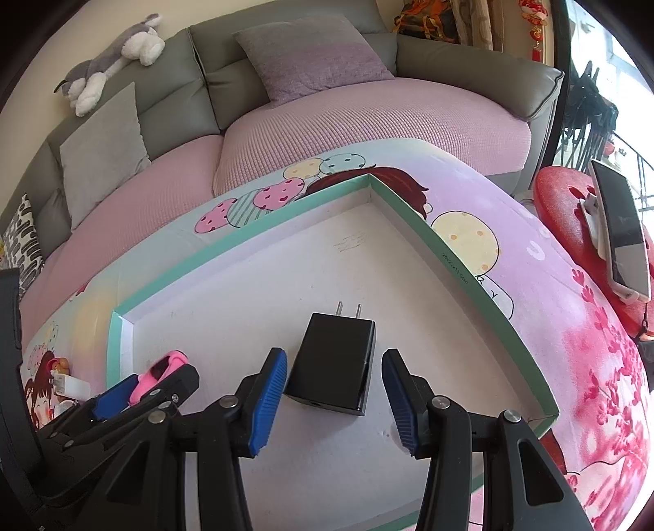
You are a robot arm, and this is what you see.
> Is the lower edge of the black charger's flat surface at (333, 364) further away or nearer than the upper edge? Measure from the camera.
Nearer.
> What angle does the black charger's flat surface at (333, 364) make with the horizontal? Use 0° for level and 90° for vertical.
5°.
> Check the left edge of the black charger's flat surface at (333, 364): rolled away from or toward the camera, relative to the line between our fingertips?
Away from the camera.
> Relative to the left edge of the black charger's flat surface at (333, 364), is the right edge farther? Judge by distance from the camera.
Nope.
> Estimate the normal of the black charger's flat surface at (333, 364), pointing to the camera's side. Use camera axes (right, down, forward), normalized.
[-0.19, -0.65, -0.73]
